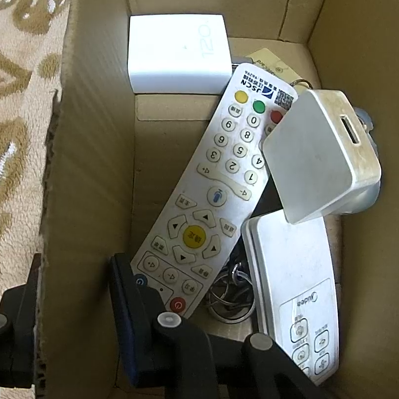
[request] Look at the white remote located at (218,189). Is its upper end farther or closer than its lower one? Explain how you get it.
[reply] Ends: upper (265,70); lower (155,301)
Axis, lower to upper (right, down, forward): (0.45, -0.88, 0.14)
Result: Farther
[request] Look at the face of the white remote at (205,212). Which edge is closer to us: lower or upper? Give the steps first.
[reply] Normal (right, down, forward): (-0.06, -0.18, -0.98)
Result: Lower
